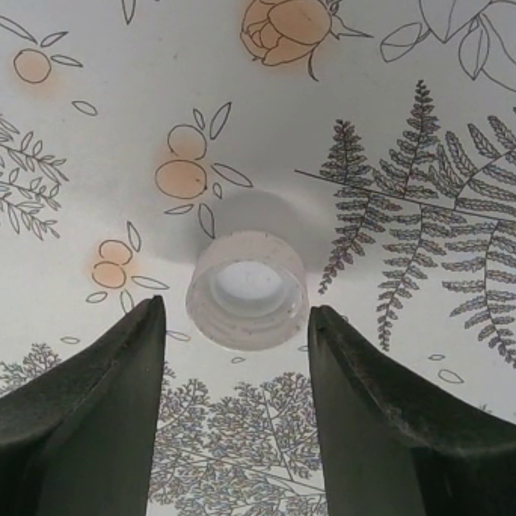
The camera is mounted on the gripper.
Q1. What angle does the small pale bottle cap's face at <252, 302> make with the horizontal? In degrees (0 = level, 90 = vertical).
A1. 31°

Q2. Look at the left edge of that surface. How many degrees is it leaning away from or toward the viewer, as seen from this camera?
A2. Toward by 8°

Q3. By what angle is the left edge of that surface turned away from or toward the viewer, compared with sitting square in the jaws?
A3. Toward by 7°

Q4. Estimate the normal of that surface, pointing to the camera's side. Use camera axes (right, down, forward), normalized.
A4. x=0.14, y=0.06, z=-0.99

